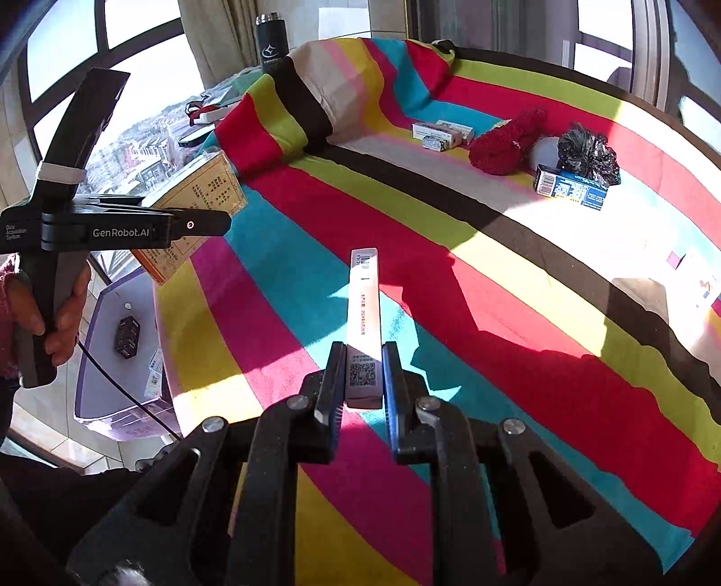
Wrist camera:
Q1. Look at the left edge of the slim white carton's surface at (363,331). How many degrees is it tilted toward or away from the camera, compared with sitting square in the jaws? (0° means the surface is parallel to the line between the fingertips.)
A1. away by 6°

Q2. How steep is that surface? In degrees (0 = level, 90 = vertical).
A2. 1°

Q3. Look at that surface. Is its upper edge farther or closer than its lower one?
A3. farther

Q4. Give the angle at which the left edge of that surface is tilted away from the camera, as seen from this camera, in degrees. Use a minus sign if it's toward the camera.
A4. 7

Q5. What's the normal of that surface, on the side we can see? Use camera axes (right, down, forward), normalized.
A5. (-0.11, -0.63, -0.77)

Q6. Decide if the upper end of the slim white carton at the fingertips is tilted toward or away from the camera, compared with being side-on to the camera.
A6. away

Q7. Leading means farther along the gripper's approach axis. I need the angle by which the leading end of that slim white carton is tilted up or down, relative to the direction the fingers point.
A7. up by 33°

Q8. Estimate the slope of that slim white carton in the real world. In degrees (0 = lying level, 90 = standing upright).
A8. 0°

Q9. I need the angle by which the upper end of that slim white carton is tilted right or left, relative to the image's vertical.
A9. right by 1°

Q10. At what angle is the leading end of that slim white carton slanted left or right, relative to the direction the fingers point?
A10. right by 1°

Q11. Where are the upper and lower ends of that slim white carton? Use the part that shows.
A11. (365,247) and (363,409)

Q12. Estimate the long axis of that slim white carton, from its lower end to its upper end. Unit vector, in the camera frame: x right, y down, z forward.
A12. (0.02, -0.77, 0.64)

